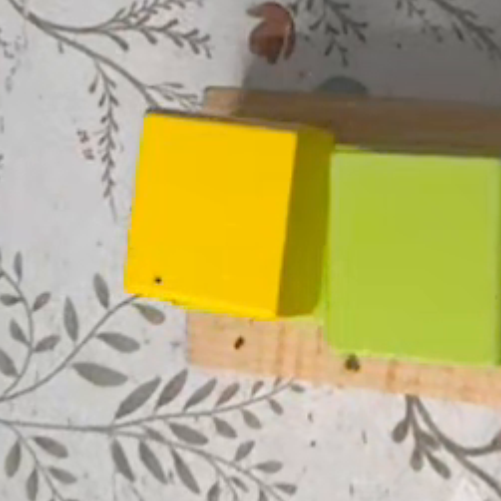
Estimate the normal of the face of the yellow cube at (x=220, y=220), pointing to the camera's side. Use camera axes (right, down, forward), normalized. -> [-0.48, 0.03, -0.88]
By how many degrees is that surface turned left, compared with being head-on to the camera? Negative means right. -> 30
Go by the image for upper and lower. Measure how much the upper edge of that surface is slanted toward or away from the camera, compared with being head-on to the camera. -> 1° toward
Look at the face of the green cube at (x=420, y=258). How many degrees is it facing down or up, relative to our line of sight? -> 3° down
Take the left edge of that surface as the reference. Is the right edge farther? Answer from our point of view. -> no
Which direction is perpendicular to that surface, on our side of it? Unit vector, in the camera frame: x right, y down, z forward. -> [-0.47, 0.04, -0.88]
